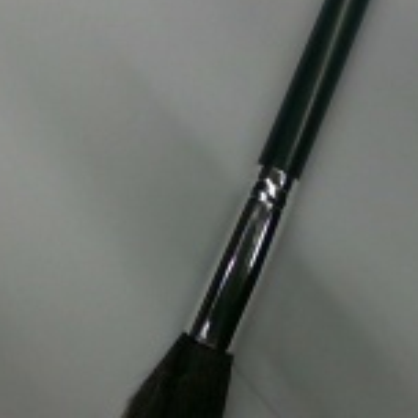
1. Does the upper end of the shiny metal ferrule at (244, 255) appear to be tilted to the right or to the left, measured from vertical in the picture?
Right
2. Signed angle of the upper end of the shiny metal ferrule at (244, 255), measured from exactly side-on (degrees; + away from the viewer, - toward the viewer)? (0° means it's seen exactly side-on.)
3
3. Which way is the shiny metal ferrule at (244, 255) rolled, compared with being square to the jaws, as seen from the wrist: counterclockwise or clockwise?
CW
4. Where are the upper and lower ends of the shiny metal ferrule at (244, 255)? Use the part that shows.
(278, 170) and (208, 346)
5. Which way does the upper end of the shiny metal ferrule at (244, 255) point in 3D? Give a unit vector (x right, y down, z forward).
[0.40, -0.91, 0.10]
